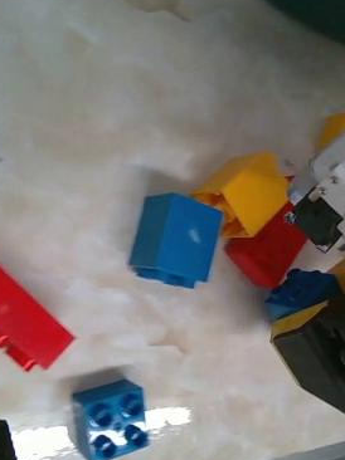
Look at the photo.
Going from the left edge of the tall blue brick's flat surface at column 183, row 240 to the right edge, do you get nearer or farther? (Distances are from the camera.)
Farther
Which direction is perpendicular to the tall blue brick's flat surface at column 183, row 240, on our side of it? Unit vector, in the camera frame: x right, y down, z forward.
(0.48, -0.01, -0.88)
